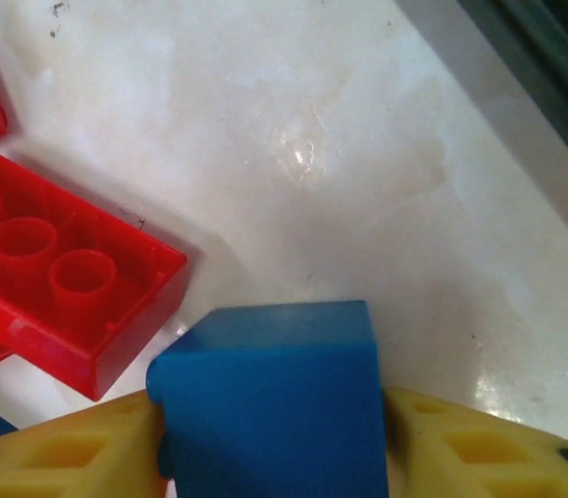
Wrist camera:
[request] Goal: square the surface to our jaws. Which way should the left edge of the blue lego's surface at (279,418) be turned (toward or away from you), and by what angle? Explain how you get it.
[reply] Normal (right, down, forward): [-0.09, 0.11, -0.99]
Line between the fingertips: [1.00, 0.00, 0.03]
Result: Turn it 7 degrees toward me
